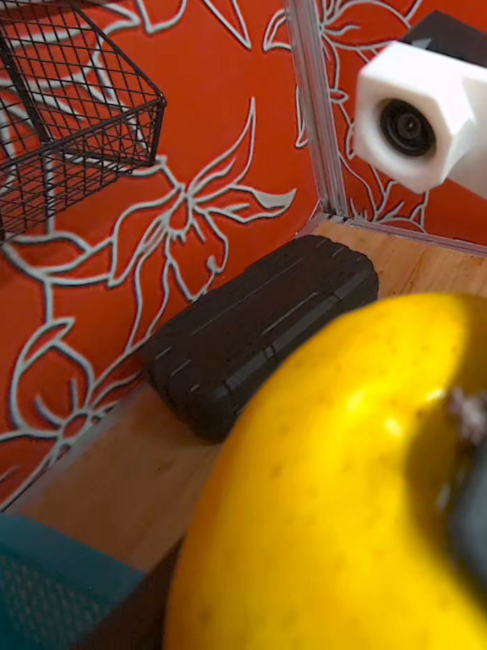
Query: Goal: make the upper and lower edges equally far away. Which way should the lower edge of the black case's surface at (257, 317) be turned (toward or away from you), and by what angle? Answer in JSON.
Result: {"turn": "away", "degrees": 48}
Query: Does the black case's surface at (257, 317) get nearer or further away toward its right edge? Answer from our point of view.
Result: nearer
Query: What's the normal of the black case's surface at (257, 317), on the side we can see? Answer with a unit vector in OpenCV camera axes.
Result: x=-0.26, y=-0.72, z=-0.65
